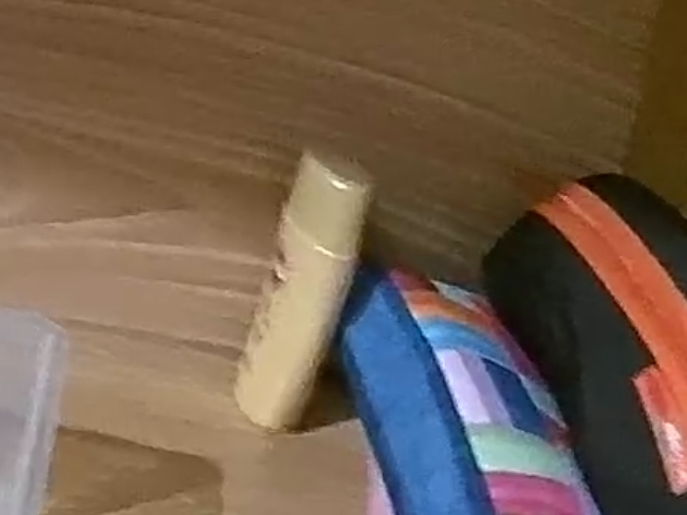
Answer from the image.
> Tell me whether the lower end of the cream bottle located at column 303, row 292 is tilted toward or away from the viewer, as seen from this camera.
Away.
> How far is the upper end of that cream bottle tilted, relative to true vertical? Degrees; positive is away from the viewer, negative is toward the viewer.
-2
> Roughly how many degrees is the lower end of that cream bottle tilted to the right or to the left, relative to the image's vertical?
Left by 18 deg.
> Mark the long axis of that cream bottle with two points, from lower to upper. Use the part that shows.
column 255, row 424 and column 342, row 158
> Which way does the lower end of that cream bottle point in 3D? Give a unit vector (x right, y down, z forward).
(-0.33, 0.86, 0.40)
